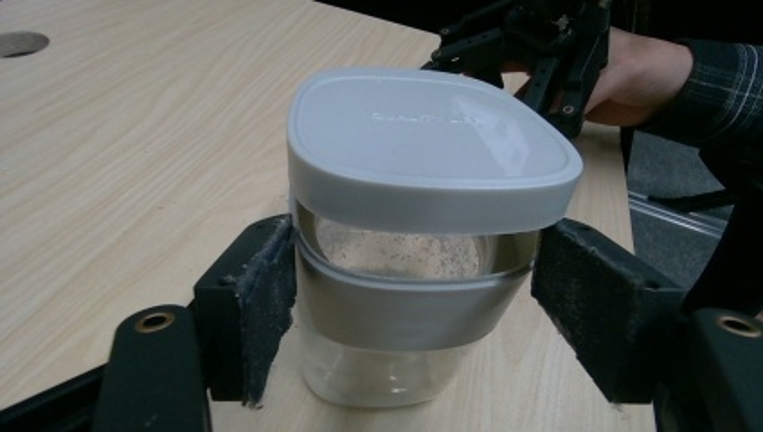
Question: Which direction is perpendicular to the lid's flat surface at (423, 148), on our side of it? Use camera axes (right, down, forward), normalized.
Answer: x=0.10, y=-0.75, z=-0.66

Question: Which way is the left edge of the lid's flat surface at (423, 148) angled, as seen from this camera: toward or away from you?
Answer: Toward me

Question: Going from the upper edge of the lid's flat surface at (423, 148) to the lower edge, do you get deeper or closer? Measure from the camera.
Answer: Closer

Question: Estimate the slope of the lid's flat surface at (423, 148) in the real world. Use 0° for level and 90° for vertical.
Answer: 7°

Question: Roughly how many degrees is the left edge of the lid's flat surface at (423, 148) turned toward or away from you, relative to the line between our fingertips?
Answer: Toward me by 6°

